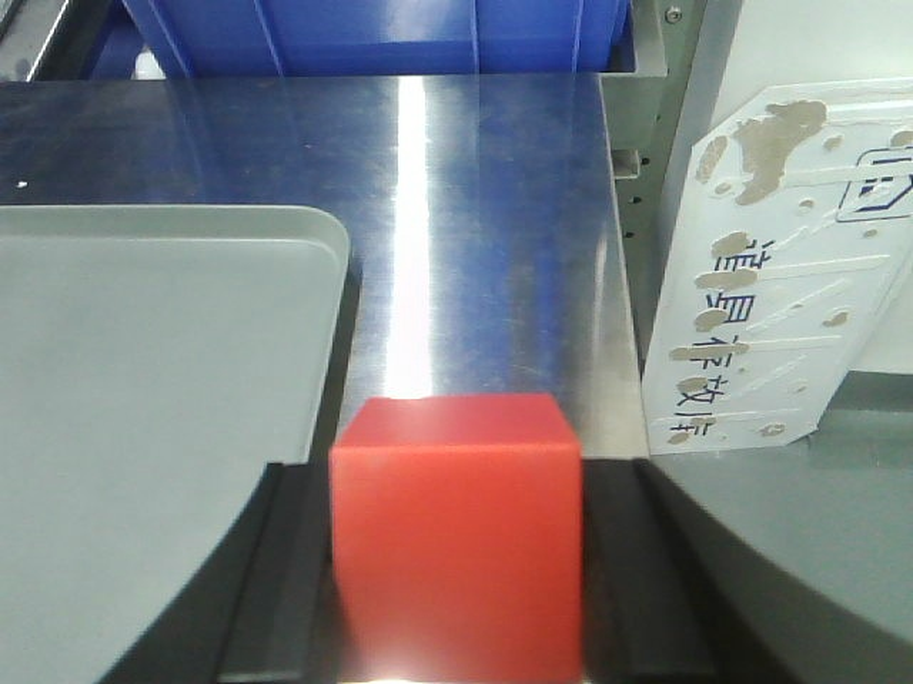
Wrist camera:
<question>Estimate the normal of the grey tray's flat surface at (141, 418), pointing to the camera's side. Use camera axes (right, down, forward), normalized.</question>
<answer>[-0.04, -0.58, -0.81]</answer>
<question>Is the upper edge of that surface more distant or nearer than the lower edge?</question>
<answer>more distant</answer>
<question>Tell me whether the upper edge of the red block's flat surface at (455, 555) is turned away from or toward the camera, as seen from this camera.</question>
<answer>toward</answer>
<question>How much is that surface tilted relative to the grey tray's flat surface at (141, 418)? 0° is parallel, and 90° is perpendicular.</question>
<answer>44 deg</answer>
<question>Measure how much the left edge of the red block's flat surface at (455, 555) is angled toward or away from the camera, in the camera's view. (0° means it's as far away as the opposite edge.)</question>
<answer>2 deg toward</answer>
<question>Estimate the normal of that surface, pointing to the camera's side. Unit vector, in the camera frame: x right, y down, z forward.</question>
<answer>[0.04, 0.15, -0.99]</answer>
